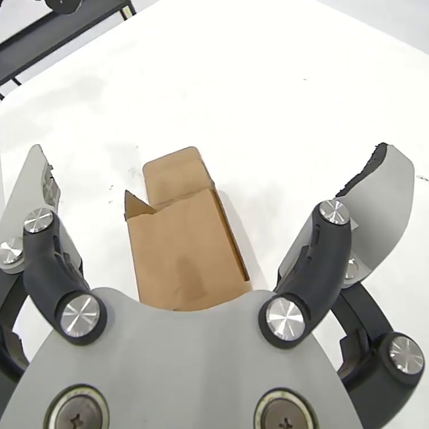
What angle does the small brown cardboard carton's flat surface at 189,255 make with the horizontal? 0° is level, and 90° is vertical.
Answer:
0°
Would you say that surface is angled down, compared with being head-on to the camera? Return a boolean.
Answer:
False
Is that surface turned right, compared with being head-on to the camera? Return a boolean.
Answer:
False
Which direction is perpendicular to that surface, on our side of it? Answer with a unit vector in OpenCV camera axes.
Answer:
x=-0.22, y=-0.30, z=-0.93
